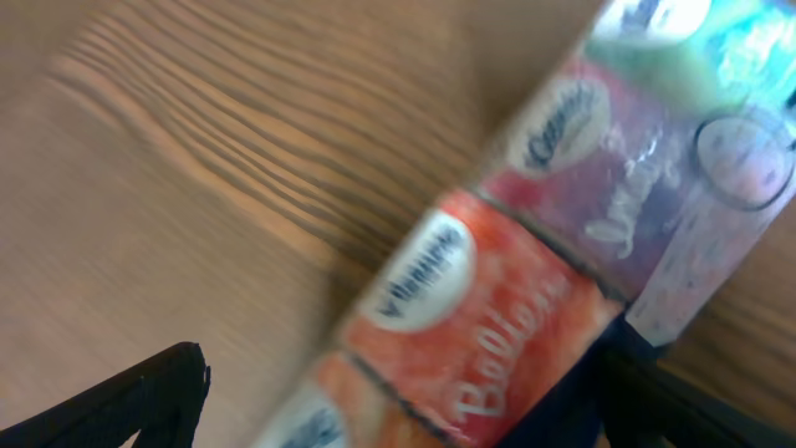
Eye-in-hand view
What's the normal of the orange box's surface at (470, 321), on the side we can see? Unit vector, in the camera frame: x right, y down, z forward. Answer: (-0.14, -0.29, -0.95)
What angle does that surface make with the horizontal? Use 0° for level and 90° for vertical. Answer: 2°
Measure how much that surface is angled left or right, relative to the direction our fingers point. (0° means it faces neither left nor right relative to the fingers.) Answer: 11° left
